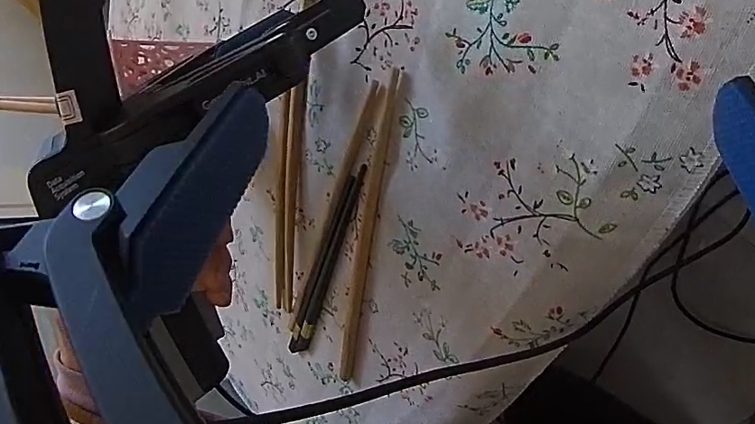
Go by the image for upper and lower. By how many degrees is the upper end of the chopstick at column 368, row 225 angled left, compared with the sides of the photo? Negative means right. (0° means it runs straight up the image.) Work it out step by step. Ends: upper column 396, row 68; lower column 345, row 380
Result: -9
